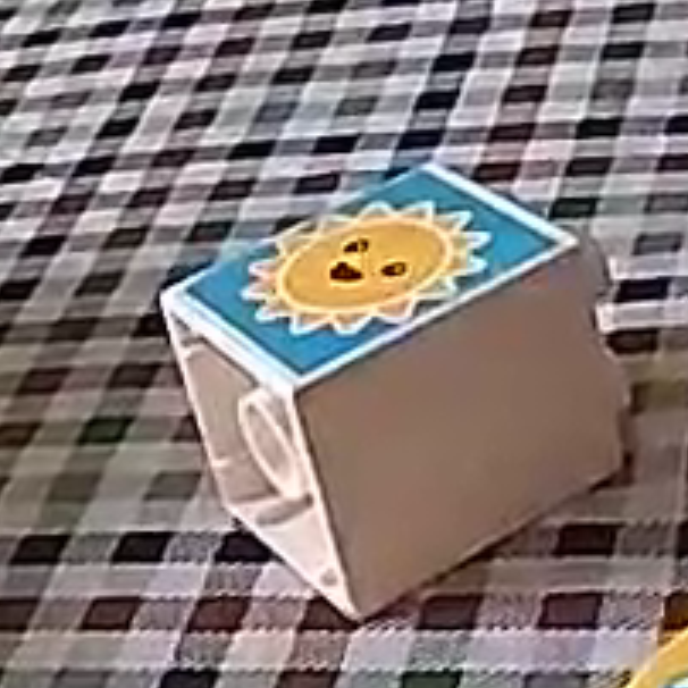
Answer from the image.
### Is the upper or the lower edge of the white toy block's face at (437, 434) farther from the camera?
The lower edge.

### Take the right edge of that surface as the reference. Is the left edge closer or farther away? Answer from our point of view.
Closer.

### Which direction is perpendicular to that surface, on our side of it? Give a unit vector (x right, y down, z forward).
(0.50, 0.32, -0.80)

